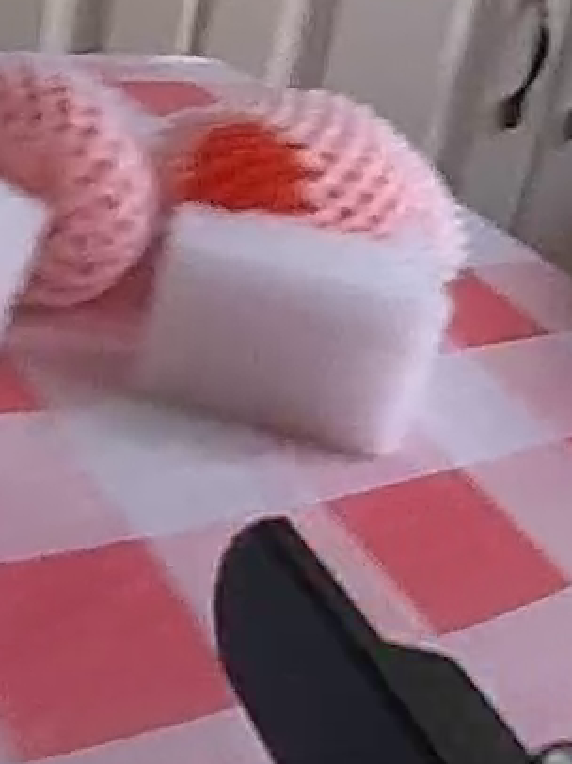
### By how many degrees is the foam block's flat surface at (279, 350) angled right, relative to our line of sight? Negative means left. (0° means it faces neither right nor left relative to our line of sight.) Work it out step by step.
Normal (right, down, forward): x=0.00, y=0.46, z=-0.89
Result: 0

